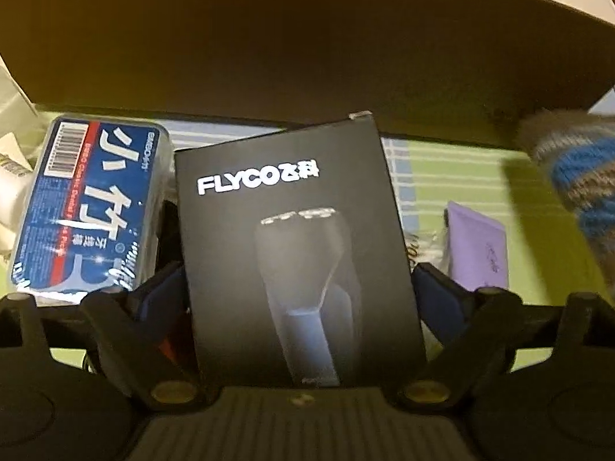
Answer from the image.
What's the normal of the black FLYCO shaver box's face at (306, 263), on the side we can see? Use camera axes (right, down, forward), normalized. [0.01, -0.18, -0.98]
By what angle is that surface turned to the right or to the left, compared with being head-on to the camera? 1° right
